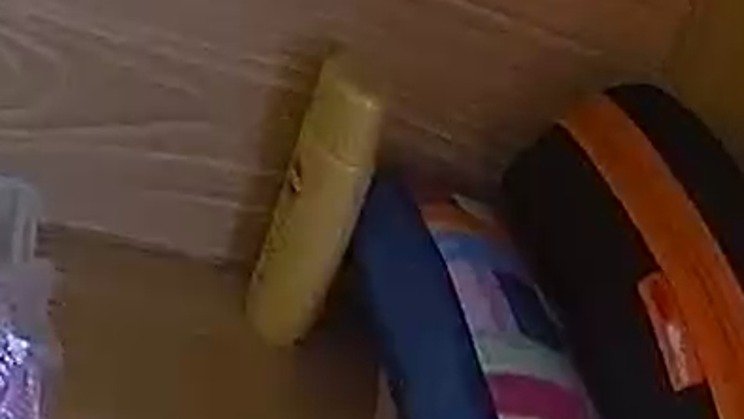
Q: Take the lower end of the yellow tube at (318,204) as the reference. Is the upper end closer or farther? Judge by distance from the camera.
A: closer
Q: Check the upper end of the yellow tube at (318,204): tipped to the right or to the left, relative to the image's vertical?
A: right
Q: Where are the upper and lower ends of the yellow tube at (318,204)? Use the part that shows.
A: (357,60) and (271,346)
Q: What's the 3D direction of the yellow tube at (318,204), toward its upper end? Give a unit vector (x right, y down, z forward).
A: [0.32, -0.87, -0.39]
